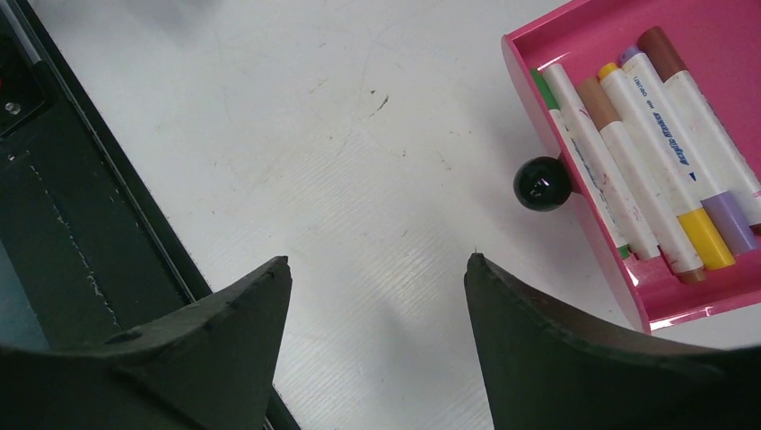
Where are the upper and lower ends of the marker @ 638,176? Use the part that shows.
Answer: 585,80 and 696,282
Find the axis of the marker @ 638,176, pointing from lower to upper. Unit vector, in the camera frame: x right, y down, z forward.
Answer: [-0.31, -0.91, 0.27]
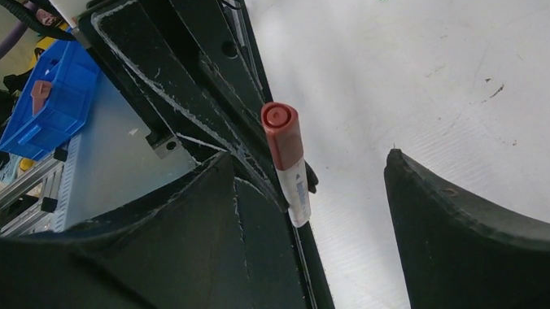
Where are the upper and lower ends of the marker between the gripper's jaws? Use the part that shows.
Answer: 275,101 and 304,226
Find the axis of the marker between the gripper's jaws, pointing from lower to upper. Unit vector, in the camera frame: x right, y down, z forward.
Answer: [-0.14, -0.50, -0.86]
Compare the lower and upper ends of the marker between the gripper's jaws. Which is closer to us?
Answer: upper
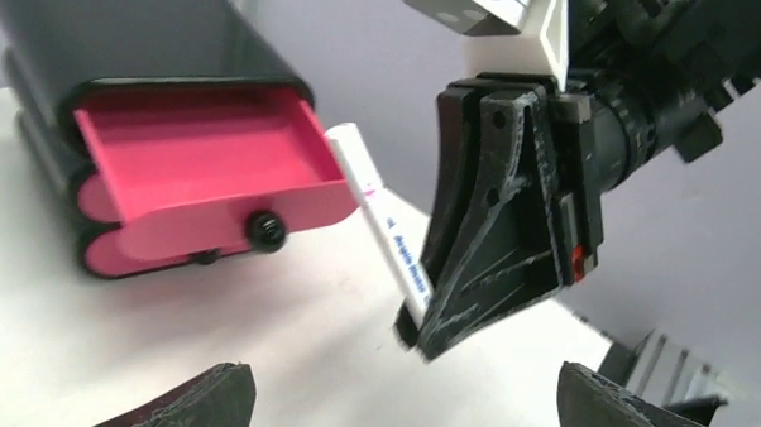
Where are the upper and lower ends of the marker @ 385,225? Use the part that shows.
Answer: 336,126 and 431,320
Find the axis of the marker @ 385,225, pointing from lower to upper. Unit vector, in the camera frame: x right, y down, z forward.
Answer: [-0.42, -0.84, -0.34]
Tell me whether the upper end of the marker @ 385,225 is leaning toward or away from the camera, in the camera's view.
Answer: toward
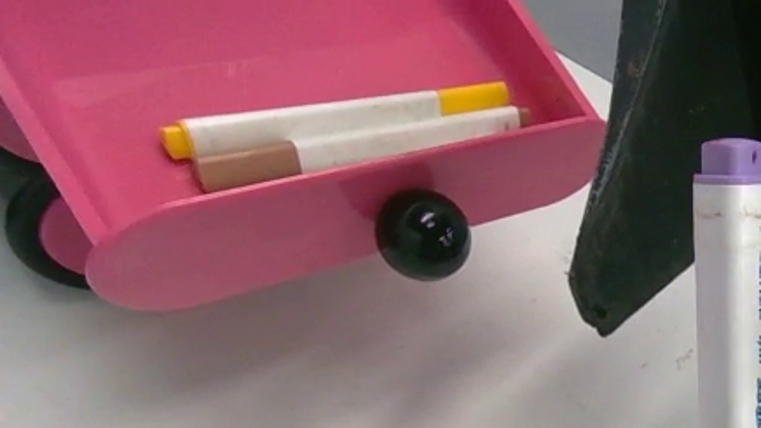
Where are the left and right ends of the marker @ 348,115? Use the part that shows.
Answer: 162,141 and 509,93
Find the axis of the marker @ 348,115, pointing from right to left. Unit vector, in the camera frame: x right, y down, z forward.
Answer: [-0.91, 0.26, -0.33]
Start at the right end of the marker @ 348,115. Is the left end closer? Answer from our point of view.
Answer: yes
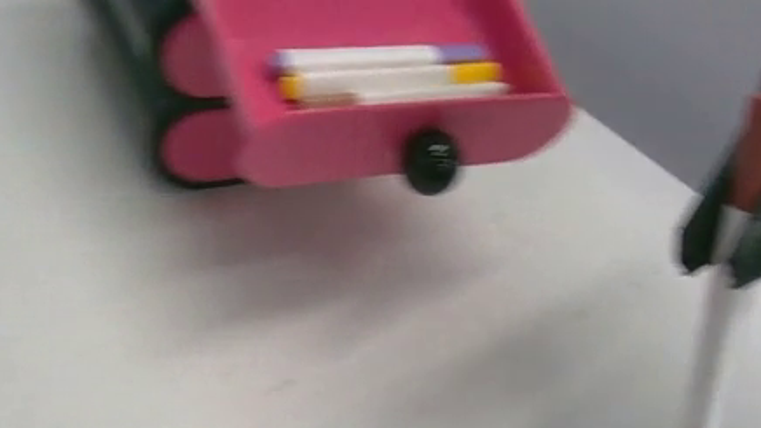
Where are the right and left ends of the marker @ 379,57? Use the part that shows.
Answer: 489,52 and 268,62
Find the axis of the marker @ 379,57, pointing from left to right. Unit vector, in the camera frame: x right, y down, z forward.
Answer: [0.87, -0.12, 0.47]
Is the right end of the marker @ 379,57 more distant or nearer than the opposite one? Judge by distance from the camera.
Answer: more distant
